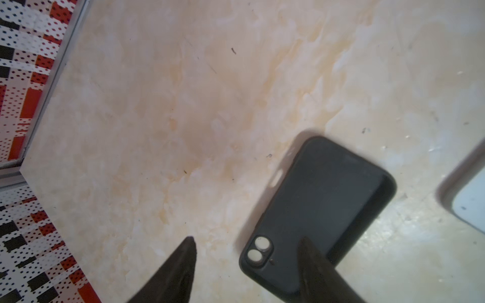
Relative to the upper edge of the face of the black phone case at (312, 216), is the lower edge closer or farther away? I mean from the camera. Farther away.
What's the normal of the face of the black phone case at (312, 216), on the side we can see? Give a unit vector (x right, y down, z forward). (-0.27, 0.27, -0.92)
